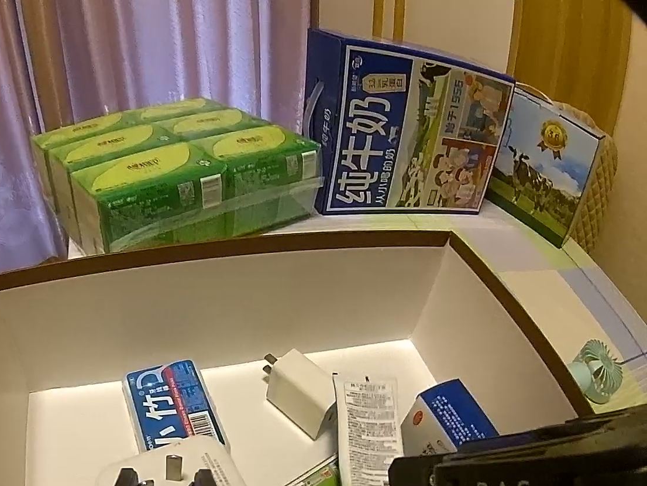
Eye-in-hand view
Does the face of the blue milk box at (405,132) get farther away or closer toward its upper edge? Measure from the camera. Closer.
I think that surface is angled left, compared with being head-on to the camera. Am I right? No.
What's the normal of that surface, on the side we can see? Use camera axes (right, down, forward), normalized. (0.39, 0.56, -0.73)
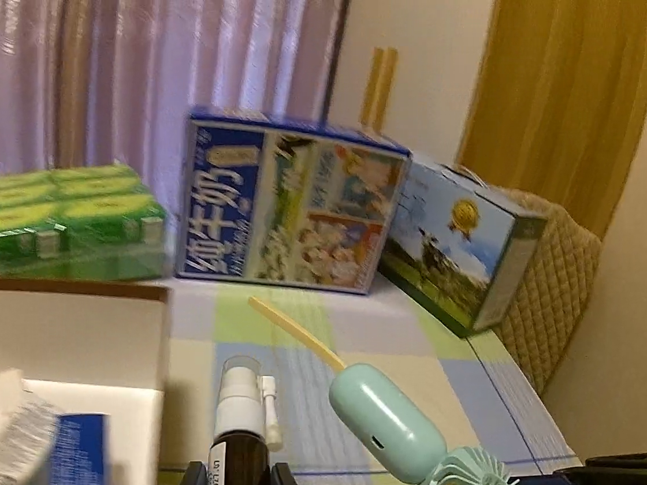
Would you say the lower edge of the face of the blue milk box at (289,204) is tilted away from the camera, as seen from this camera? Yes.
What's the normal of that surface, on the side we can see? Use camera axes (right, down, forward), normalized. (0.22, 0.45, -0.87)
